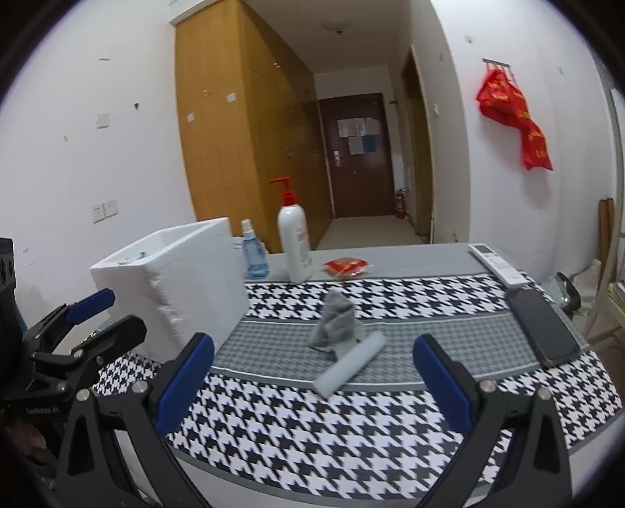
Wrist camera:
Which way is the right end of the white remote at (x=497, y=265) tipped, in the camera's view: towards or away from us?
towards us
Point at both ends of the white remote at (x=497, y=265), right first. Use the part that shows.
(x=523, y=289) and (x=469, y=242)
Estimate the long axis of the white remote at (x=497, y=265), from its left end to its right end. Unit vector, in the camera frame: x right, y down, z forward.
[-0.12, 0.38, -0.92]
